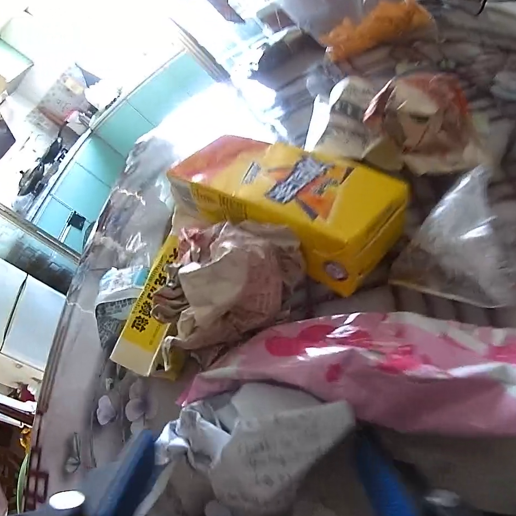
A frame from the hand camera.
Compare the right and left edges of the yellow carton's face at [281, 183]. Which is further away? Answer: left
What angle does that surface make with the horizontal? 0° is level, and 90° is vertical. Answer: 19 degrees
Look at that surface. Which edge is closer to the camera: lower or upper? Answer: lower
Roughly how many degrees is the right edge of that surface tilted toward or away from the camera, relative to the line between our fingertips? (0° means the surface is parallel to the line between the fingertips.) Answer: toward by 15 degrees
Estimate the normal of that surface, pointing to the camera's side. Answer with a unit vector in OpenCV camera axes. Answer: [-0.25, -0.66, -0.71]
